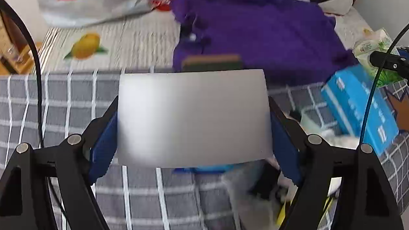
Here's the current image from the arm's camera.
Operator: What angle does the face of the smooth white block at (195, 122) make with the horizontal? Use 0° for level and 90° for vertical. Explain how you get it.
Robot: Normal (right, down, forward): x=0.08, y=-0.03, z=-1.00
Up: x=0.11, y=-0.41, z=-0.91
Result: 22°
